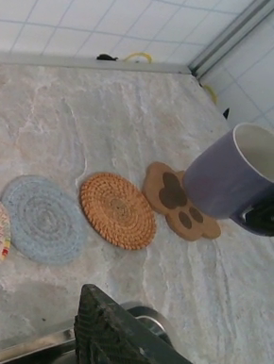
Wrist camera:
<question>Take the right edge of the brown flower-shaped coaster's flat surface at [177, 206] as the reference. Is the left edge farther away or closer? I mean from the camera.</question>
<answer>Closer.</answer>
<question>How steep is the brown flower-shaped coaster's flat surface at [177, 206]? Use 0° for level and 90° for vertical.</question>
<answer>0 degrees.</answer>
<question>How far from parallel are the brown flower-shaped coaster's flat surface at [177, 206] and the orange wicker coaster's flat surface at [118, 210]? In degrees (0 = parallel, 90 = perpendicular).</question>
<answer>1 degree.</answer>
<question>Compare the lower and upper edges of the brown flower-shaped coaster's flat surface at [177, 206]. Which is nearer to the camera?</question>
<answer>The lower edge.</answer>
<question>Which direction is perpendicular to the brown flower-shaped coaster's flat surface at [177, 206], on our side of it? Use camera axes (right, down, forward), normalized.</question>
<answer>(0.61, -0.51, -0.61)</answer>
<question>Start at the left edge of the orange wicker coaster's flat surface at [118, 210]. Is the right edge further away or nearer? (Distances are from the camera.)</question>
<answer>Further away.</answer>
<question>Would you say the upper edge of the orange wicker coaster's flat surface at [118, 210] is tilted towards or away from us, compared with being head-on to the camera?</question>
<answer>Away from us.</answer>
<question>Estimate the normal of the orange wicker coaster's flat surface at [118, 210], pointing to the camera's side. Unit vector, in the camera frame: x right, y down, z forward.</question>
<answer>(0.61, -0.52, -0.60)</answer>
